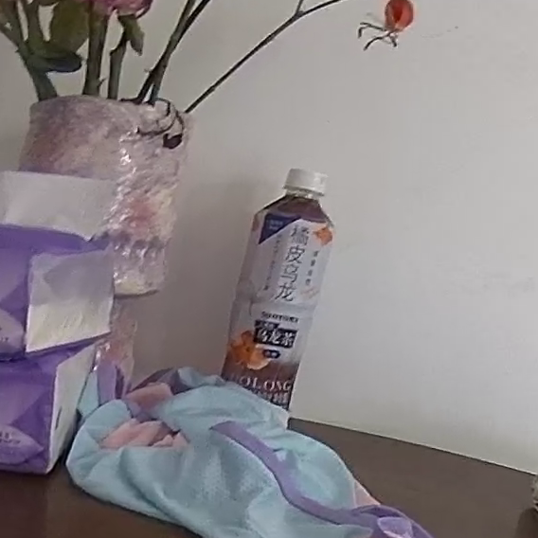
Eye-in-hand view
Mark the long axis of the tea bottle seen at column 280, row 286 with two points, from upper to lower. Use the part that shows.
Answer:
column 311, row 171 and column 252, row 403
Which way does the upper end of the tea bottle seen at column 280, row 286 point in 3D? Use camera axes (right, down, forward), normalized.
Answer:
(0.22, -0.98, -0.02)
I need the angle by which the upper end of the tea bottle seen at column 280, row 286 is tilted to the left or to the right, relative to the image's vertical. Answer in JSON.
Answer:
{"direction": "right", "degrees": 14}
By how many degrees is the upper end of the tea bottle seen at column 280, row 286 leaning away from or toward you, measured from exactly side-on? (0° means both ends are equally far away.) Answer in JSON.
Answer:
{"direction": "toward", "degrees": 2}
